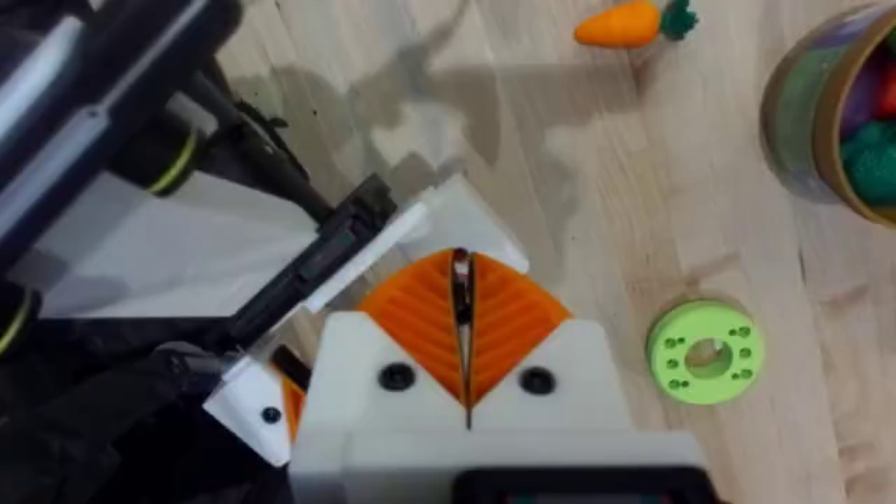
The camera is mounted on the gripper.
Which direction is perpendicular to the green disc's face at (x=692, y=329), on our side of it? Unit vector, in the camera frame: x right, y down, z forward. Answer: (-0.06, 0.30, -0.95)
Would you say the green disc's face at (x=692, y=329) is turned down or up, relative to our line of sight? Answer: down
